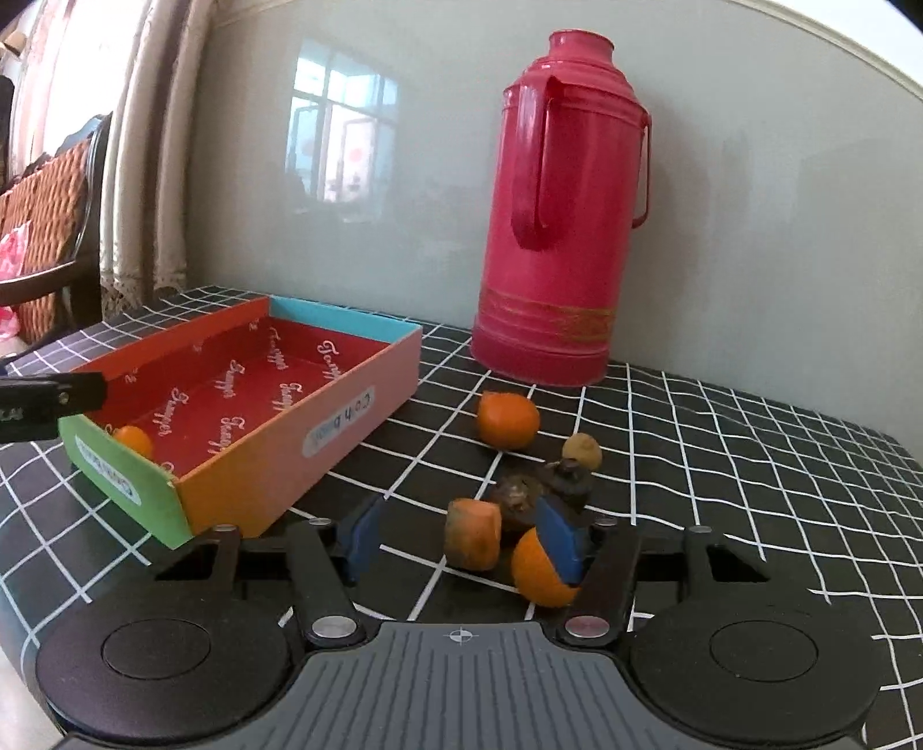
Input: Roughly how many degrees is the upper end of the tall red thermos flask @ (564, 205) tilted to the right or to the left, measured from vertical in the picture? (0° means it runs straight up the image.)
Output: 7 deg to the right
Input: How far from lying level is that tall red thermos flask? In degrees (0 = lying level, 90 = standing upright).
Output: 86 deg
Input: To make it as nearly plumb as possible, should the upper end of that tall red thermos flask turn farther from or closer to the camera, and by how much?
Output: turn it 4 deg farther from the camera
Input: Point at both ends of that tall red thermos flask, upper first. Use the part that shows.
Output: (580, 30) and (537, 383)
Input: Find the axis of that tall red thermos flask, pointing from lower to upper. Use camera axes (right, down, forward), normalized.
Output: [0.08, -0.89, -0.45]
